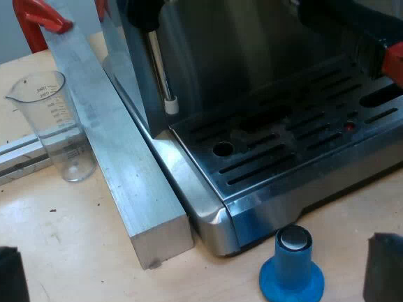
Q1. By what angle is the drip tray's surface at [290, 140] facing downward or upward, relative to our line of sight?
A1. 46° upward

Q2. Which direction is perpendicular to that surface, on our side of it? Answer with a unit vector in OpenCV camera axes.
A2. x=-0.12, y=-0.71, z=-0.70

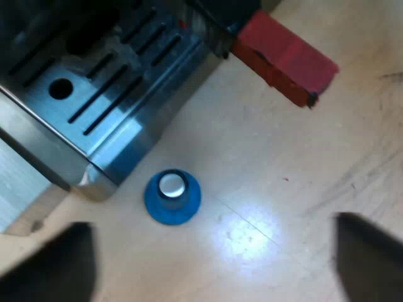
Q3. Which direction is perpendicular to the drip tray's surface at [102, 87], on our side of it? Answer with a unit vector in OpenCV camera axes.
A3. x=0.07, y=-0.25, z=-0.97

